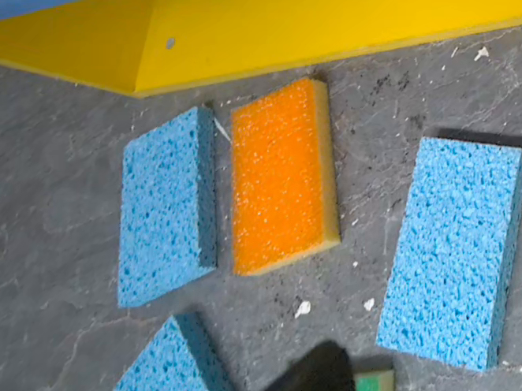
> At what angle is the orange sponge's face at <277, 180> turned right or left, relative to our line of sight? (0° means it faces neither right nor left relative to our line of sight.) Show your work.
Normal (right, down, forward): (-0.73, -0.14, -0.67)
Result: Left by 47°.
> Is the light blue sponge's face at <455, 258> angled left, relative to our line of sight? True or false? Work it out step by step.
Normal (right, down, forward): (-0.74, -0.14, -0.66)
Result: True.
